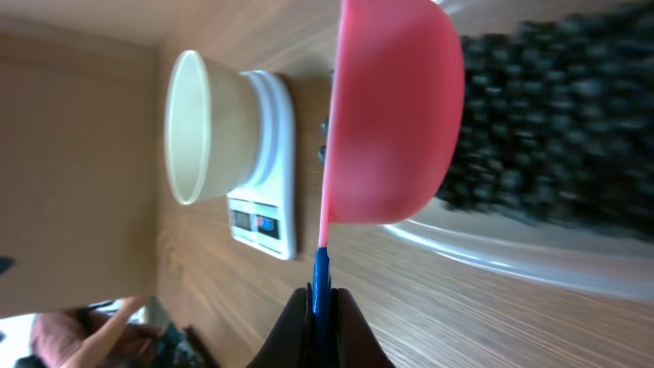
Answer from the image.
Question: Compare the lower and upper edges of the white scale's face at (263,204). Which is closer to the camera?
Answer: The upper edge.

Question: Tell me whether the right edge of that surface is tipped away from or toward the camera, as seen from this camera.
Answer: Toward the camera.

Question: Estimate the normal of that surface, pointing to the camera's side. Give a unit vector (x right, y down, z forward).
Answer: [-0.78, 0.13, -0.61]

